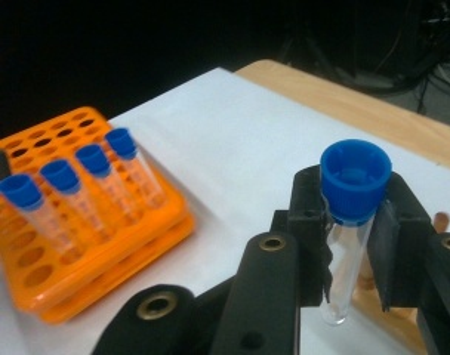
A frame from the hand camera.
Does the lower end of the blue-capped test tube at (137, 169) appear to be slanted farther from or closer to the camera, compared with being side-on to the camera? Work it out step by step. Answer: Ends: lower (160, 206); upper (113, 129)
Axis, upper to lower (right, down, forward): x=0.23, y=0.68, z=0.70
Result: farther from the camera
